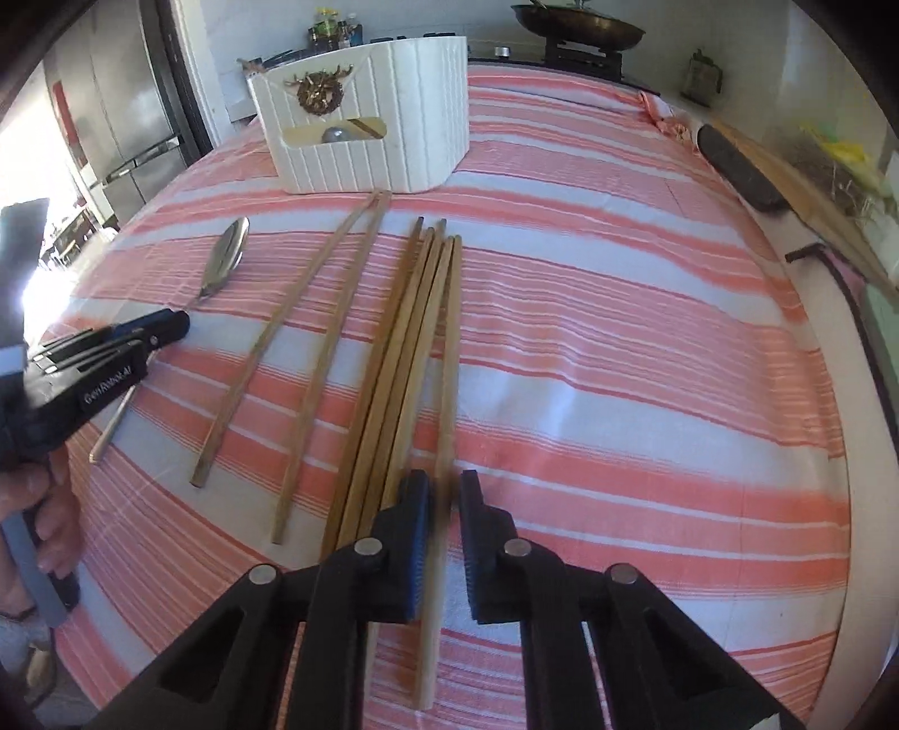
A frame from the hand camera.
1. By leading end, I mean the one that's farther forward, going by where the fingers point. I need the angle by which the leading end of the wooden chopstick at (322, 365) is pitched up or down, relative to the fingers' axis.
47 degrees up
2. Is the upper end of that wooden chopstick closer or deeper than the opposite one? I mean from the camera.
Deeper
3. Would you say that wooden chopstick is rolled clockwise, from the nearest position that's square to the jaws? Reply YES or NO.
YES
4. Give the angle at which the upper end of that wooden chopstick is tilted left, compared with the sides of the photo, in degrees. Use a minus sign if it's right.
-18
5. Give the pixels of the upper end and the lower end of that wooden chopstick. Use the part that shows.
(390, 193) and (277, 544)
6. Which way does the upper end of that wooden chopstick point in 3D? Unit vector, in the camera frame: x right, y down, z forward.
(0.10, -0.84, 0.54)
